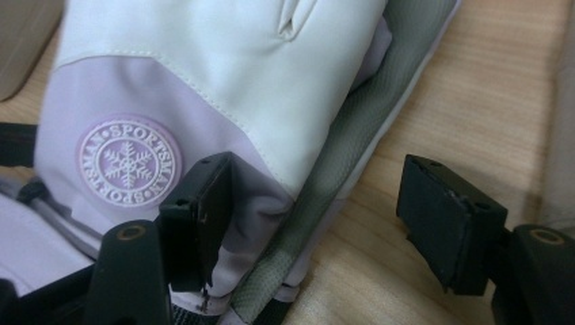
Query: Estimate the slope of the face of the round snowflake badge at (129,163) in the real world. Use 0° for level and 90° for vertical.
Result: 32°
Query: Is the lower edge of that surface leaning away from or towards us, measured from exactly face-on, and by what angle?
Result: 14° away from us
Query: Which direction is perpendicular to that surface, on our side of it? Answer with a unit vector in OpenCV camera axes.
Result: (0.00, 0.21, -0.98)
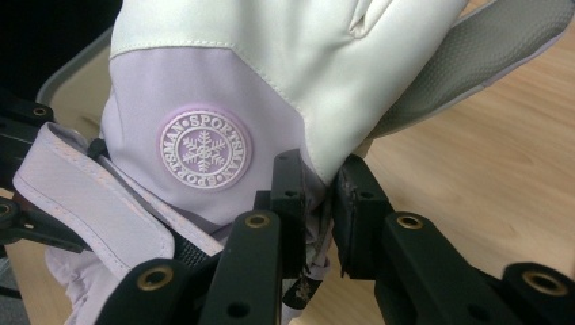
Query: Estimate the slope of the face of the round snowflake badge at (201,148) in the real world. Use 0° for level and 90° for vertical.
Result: 54°
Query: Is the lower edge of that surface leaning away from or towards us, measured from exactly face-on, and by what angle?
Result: 19° away from us
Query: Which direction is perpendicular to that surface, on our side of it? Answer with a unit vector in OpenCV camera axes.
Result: (0.06, 0.36, -0.93)
